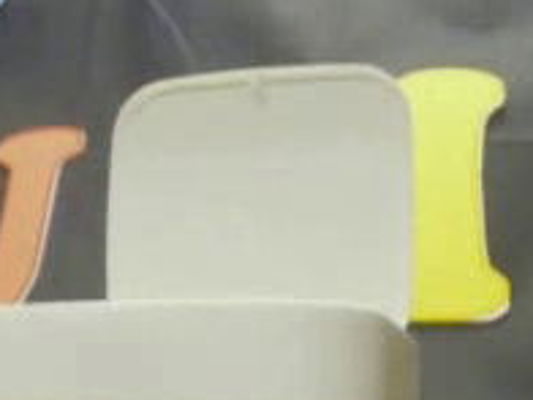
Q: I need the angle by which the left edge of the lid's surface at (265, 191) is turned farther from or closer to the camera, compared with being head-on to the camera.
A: 18 degrees farther
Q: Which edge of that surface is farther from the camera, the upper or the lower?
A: upper
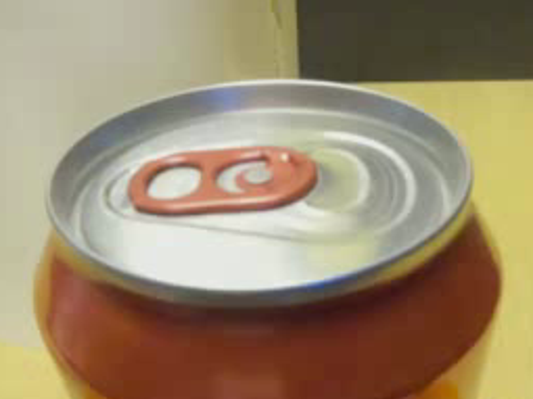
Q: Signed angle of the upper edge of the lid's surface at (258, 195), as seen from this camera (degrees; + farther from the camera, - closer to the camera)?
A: 49
